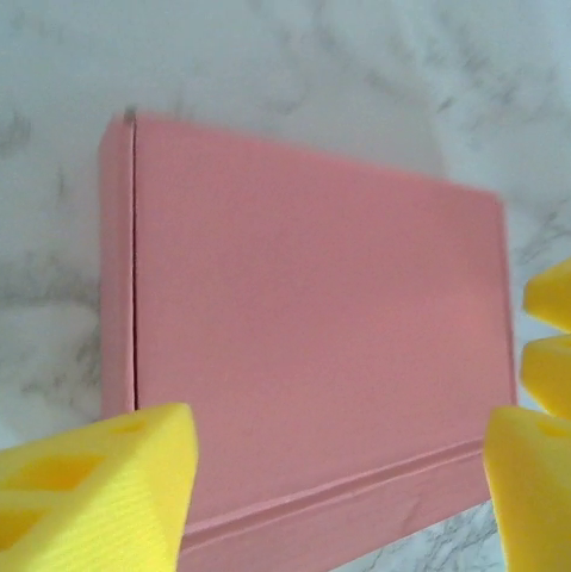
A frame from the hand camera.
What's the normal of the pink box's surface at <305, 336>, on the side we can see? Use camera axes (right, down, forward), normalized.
(0.53, -0.06, -0.84)
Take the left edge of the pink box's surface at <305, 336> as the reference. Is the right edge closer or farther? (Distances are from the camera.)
farther
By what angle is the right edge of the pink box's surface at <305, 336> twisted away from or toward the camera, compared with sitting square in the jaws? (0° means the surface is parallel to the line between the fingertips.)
away by 39 deg
